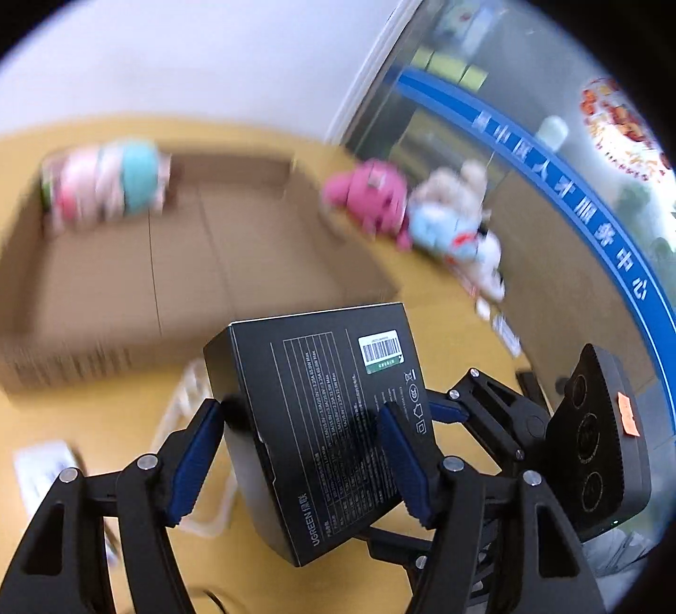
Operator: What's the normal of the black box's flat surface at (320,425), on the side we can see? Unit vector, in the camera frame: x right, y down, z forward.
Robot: x=0.58, y=-0.27, z=-0.77
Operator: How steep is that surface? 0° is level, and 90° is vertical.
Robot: 21°
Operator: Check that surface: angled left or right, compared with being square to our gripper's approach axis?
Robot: Right
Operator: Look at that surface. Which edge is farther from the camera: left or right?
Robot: Right
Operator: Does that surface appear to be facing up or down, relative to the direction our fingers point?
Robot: Up
